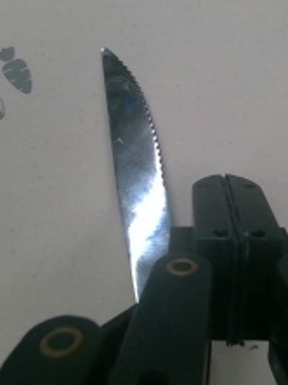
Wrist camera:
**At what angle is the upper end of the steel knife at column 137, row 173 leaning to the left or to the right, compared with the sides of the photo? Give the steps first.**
Ends: upper column 119, row 47; lower column 154, row 295
Result: To the left by 8°.

